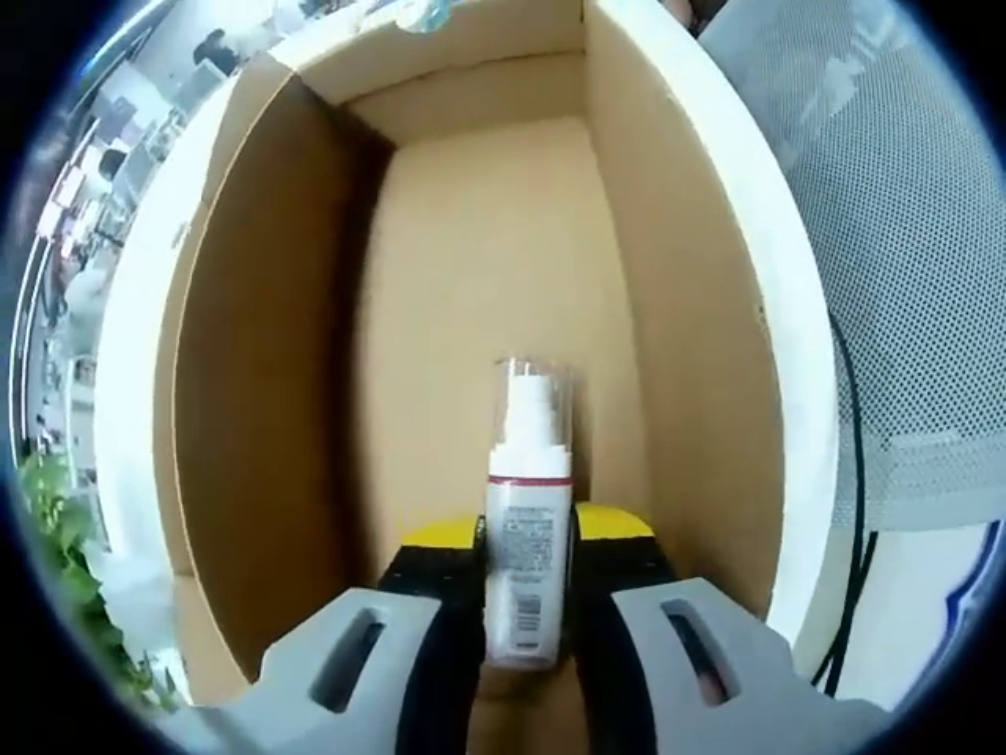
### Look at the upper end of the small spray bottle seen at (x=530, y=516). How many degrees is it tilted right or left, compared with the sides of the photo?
Right by 3°.

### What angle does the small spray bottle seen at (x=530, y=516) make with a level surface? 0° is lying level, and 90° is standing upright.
6°.

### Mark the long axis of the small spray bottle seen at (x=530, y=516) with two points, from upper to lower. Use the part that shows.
(x=535, y=359) and (x=521, y=668)

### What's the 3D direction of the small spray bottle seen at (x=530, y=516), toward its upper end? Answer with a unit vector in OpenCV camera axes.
(0.05, -0.97, 0.23)

